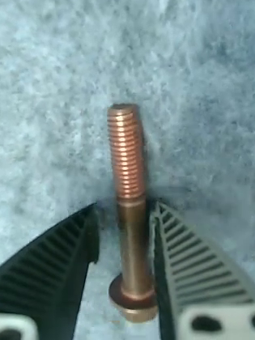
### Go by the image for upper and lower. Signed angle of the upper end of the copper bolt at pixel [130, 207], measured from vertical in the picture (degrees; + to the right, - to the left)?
-3

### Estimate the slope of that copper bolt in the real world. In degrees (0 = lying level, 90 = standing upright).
6°

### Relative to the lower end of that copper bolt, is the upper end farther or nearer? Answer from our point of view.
nearer

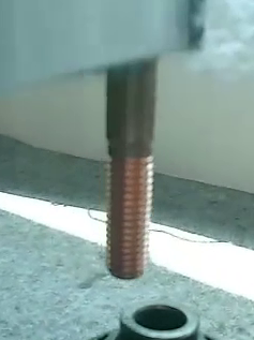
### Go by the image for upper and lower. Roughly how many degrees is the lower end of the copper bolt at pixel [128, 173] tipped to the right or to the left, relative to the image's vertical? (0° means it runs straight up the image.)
left by 2°

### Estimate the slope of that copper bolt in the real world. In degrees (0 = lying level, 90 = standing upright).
82°

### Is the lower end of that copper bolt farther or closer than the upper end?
farther

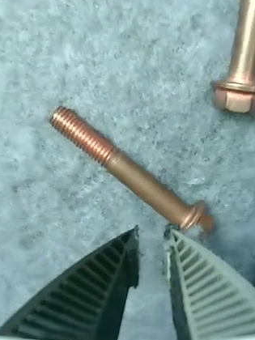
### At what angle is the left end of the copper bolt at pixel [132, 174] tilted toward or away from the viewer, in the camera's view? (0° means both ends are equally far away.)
0°

